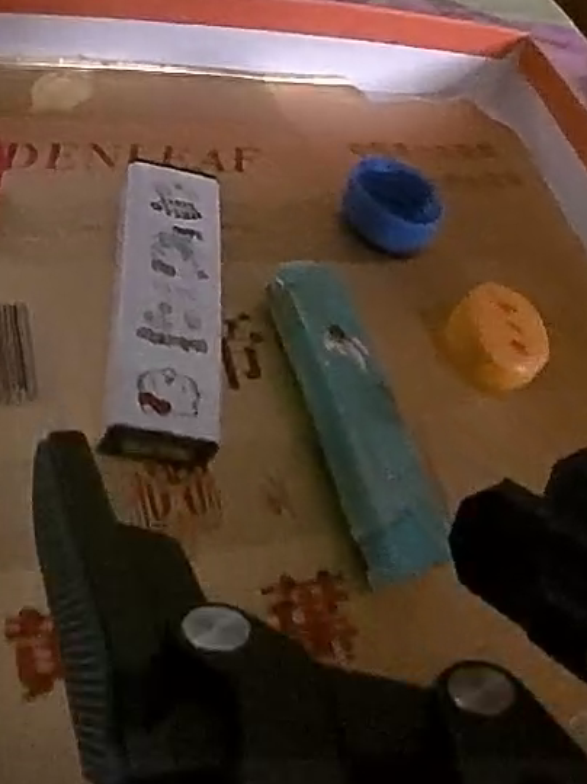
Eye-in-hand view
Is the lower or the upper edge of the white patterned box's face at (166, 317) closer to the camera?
lower
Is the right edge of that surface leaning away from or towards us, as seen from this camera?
away
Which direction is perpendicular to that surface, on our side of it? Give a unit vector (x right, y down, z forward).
(0.43, -0.47, -0.77)
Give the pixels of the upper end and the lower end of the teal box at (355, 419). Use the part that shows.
(288, 262) and (413, 579)
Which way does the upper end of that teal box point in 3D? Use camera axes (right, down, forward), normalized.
(-0.36, -0.87, 0.34)
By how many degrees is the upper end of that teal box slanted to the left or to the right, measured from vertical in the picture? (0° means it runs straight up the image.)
22° left
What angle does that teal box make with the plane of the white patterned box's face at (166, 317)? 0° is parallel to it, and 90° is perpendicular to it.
0°
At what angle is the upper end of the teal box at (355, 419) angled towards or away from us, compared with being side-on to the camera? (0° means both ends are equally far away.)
17° away
